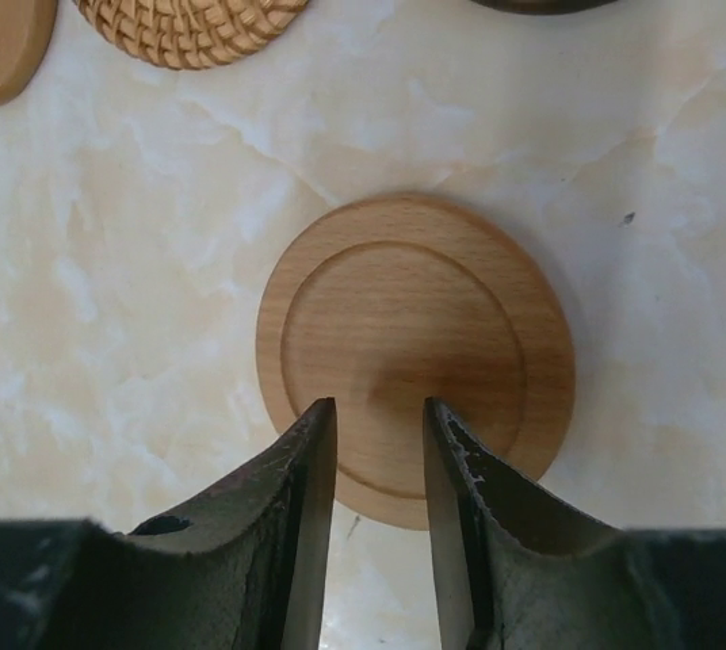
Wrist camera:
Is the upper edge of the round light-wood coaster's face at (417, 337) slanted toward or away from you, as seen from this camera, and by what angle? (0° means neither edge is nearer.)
Toward me by 16 degrees
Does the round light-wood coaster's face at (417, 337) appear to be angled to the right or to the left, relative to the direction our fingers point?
To the left
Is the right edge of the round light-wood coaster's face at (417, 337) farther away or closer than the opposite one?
Closer
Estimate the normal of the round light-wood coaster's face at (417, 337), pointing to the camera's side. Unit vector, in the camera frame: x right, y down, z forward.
x=-0.46, y=0.24, z=-0.85
